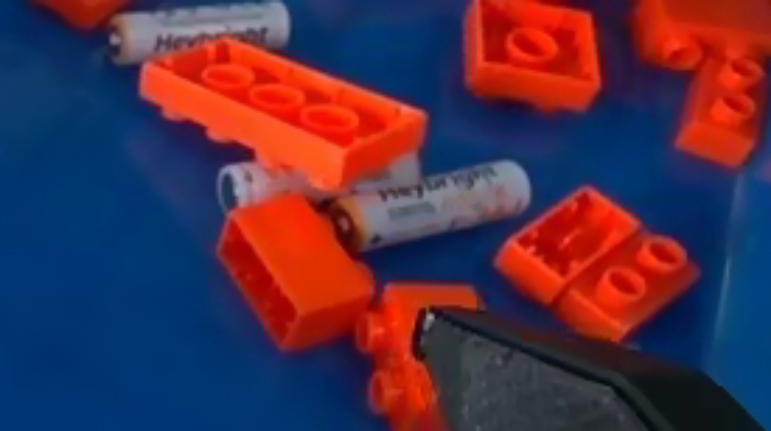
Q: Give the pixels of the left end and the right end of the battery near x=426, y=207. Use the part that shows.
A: x=329, y=228 and x=529, y=185
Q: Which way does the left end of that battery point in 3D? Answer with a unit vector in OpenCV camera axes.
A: x=-0.81, y=0.18, z=-0.55
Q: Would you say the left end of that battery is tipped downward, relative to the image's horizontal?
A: Yep
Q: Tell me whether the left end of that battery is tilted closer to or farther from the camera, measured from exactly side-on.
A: Closer to the camera
